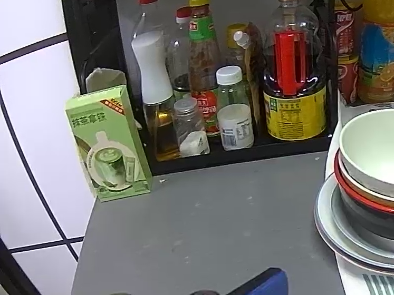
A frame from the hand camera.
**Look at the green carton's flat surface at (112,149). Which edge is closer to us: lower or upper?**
the upper edge

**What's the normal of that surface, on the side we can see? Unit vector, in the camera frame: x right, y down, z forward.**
(-0.05, 0.54, -0.84)

